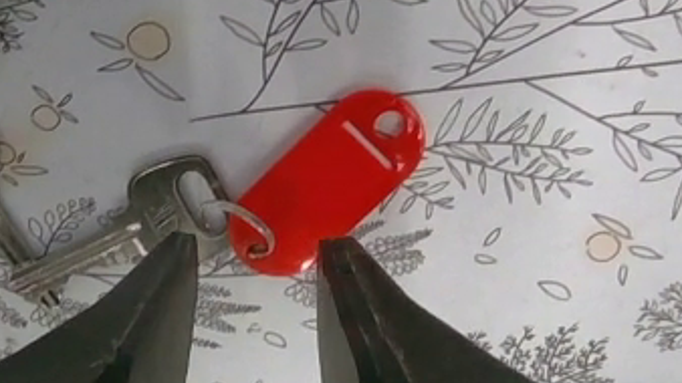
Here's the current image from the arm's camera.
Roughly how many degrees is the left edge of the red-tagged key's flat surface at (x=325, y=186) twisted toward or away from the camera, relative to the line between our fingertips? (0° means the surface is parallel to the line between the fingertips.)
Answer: away by 1°
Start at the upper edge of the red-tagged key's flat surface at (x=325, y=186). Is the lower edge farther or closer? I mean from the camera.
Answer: farther
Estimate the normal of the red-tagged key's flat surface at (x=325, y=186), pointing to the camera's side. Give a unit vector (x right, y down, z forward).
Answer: (0.06, 0.32, -0.94)
